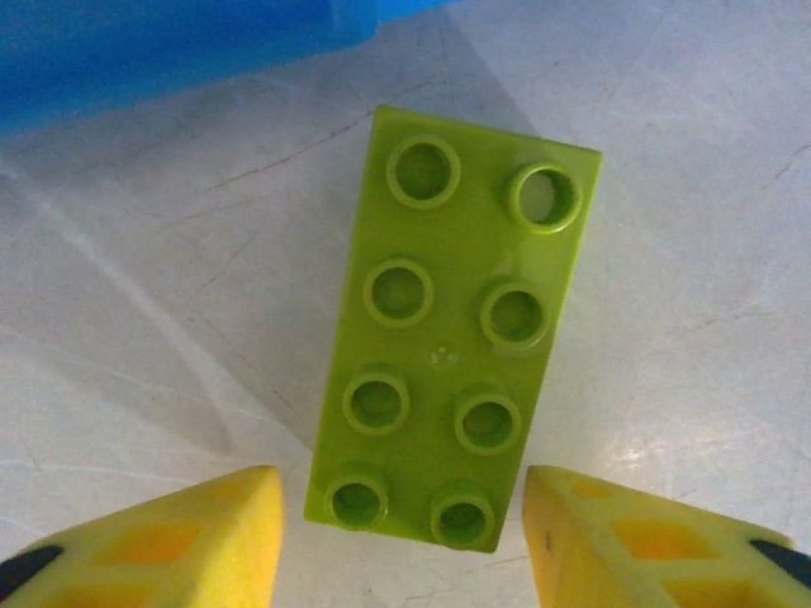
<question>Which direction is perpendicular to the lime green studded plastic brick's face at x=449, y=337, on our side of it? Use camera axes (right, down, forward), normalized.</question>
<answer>x=-0.02, y=0.21, z=-0.98</answer>
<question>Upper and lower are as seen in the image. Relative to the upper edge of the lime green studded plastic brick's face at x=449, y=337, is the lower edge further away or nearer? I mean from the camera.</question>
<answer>Further away.</answer>
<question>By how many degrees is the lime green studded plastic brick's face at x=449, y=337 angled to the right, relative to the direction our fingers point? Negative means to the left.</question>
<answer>-2</answer>
